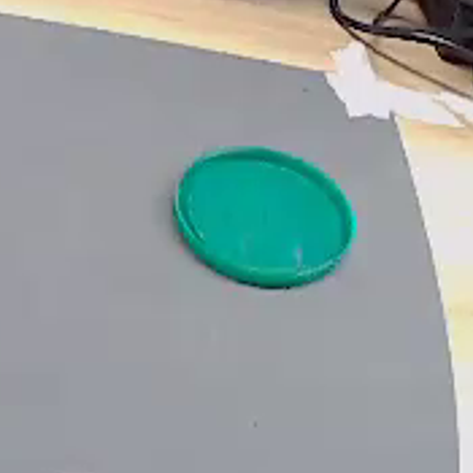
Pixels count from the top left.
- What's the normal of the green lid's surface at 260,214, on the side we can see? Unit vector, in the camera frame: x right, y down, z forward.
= [0.24, -0.70, -0.67]
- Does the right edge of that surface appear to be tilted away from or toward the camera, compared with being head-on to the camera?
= Away from the camera
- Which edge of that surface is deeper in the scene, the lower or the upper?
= The upper edge
